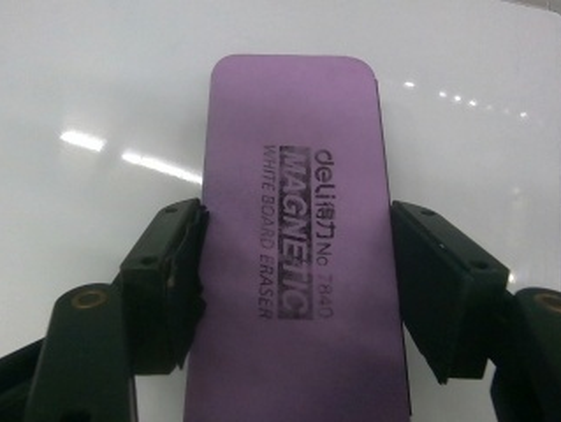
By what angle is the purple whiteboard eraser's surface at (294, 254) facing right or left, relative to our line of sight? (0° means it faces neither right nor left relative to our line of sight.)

Right by 4 degrees.

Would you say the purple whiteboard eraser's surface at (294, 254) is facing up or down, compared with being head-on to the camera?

Up.

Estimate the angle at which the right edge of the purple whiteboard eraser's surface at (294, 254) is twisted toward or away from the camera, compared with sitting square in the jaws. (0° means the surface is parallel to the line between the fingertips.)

Toward the camera by 2 degrees.

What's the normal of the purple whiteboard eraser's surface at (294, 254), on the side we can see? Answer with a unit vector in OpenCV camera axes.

[0.03, -0.32, -0.95]

